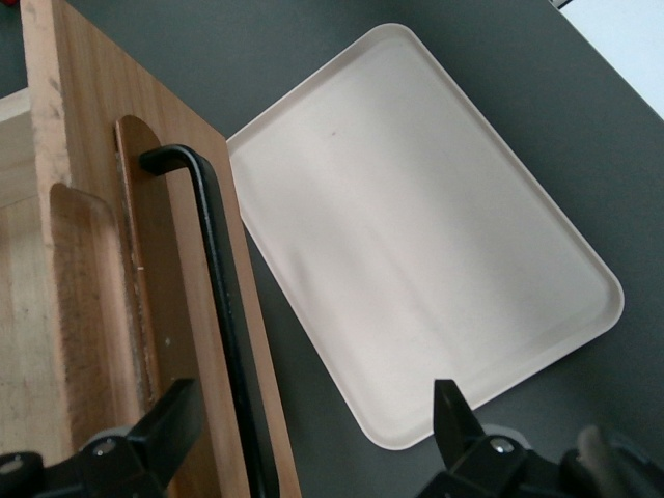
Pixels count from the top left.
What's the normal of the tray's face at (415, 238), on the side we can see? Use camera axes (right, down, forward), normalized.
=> [-0.27, -0.14, -0.95]
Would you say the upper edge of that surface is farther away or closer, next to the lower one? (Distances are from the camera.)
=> Farther away.
